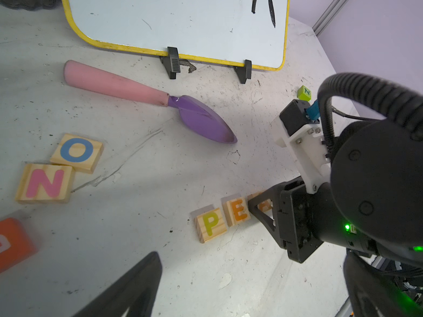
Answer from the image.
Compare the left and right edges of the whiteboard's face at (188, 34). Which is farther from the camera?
right
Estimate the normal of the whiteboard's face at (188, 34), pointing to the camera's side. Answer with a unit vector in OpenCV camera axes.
(0.42, 0.24, -0.87)
